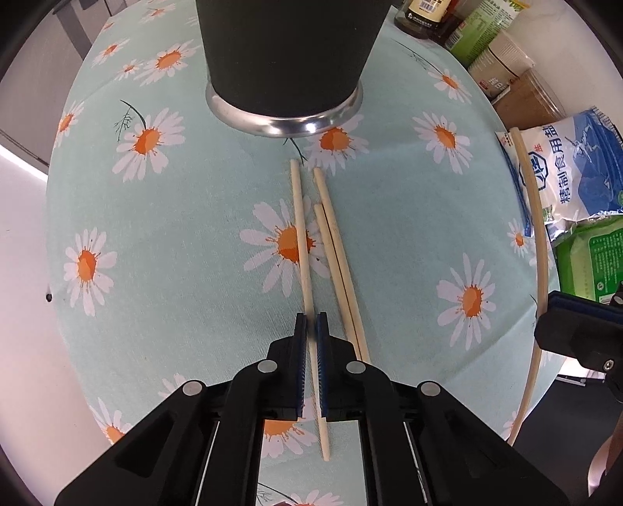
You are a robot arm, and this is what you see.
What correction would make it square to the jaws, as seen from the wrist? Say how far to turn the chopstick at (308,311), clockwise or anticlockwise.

Turn it 6 deg clockwise

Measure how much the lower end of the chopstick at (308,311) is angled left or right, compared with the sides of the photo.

6 deg right

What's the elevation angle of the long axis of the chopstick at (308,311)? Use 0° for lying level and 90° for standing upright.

0 deg

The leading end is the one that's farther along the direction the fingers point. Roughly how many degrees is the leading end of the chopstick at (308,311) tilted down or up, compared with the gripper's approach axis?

69 deg up

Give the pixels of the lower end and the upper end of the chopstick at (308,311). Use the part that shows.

(325,461) and (294,159)

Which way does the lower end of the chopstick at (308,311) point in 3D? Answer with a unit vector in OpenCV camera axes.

(0.10, 0.99, -0.12)

